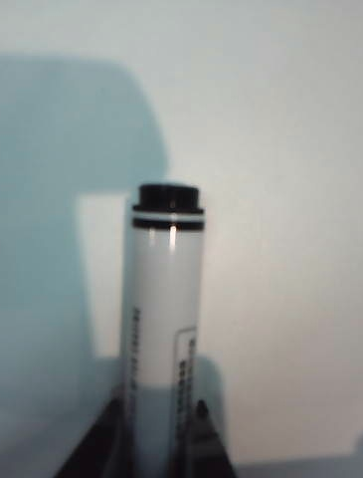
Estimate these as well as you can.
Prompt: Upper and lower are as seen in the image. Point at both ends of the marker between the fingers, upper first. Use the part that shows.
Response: (167, 184) and (154, 477)

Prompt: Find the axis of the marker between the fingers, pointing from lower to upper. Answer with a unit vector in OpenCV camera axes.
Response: (0.05, -0.99, -0.09)

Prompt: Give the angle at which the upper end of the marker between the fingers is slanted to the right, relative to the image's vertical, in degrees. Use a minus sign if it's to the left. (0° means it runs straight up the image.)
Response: 3

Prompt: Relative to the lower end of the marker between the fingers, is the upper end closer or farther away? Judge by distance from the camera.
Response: Closer.

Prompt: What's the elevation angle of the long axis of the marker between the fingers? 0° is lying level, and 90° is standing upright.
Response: 1°.

